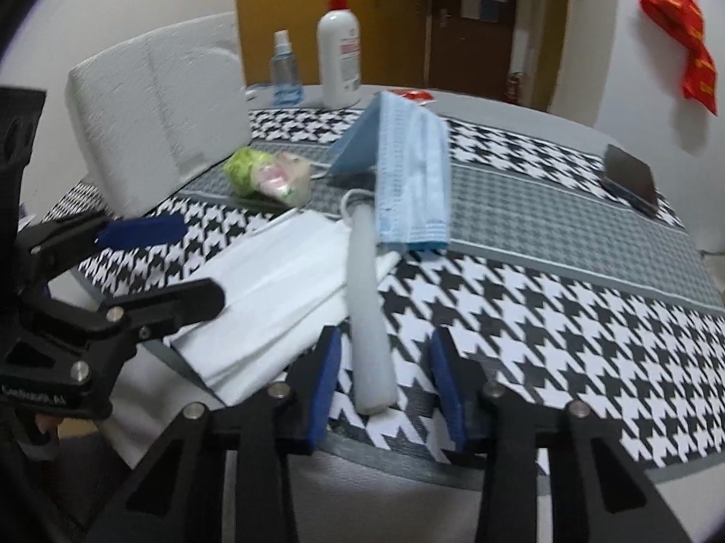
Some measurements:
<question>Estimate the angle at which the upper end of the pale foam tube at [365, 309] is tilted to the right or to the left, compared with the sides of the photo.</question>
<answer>5 deg left.</answer>
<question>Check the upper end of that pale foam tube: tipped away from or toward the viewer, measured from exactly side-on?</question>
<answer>Away.</answer>
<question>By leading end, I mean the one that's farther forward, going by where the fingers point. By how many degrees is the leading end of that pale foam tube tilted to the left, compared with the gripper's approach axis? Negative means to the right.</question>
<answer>7</answer>
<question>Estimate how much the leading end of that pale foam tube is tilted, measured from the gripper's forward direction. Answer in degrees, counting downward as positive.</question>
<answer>-32</answer>
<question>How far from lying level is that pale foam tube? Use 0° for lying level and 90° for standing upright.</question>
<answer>2 deg.</answer>
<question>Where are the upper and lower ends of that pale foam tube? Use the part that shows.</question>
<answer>[358, 203] and [375, 414]</answer>
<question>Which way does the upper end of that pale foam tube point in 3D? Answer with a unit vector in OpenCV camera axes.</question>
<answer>x=-0.06, y=-0.76, z=0.65</answer>
